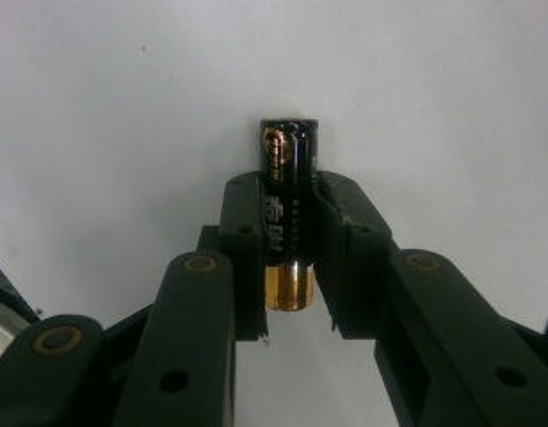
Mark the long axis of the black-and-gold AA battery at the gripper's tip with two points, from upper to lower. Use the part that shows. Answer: column 288, row 119 and column 291, row 310
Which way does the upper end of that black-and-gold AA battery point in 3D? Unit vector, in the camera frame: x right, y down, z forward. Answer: [-0.03, -0.96, -0.27]
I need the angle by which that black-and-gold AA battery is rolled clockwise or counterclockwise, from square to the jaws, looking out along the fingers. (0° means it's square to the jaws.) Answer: 2 deg counterclockwise
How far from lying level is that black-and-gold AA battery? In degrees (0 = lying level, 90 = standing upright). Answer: 0 deg
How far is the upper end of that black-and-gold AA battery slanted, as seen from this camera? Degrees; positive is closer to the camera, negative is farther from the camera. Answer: 17
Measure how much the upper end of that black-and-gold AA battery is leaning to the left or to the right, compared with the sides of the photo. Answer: 1 deg to the left
